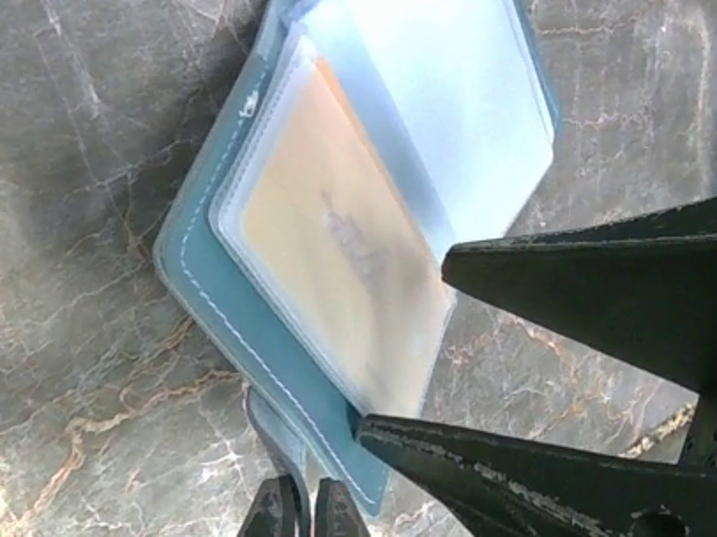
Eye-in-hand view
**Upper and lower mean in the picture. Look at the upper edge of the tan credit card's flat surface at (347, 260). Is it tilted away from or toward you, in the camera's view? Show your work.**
Normal (right, down, forward): [0.85, -0.08, -0.52]
Result: away from me

